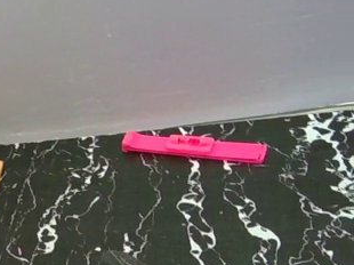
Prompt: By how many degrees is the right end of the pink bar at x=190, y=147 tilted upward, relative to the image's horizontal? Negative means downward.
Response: -5

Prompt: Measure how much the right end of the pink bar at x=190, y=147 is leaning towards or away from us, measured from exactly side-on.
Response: 10° towards

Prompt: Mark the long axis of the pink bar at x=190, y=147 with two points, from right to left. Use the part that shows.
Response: x=266, y=154 and x=122, y=140

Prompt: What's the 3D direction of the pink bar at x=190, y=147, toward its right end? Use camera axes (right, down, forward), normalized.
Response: (0.97, 0.11, -0.20)

